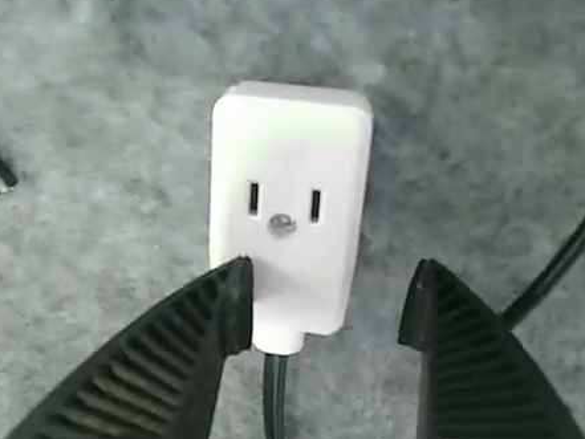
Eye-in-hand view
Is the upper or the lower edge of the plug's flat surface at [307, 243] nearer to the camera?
Upper
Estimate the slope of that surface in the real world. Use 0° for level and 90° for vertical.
10°
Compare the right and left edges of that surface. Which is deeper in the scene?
Left
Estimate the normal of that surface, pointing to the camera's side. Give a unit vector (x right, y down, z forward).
x=-0.22, y=0.31, z=-0.93
